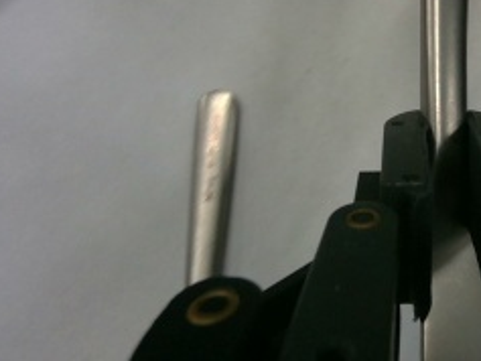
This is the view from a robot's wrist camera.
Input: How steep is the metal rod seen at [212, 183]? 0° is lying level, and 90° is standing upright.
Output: 1 deg
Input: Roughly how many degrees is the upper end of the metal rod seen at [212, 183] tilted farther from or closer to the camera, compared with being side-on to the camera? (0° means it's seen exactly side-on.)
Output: 4 deg farther from the camera
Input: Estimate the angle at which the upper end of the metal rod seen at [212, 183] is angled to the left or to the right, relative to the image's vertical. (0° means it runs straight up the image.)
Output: 4 deg to the right
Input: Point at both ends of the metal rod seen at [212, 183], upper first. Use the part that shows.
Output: [218, 91] and [206, 281]
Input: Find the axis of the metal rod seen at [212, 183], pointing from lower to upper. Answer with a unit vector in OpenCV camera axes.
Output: x=0.03, y=-1.00, z=0.08
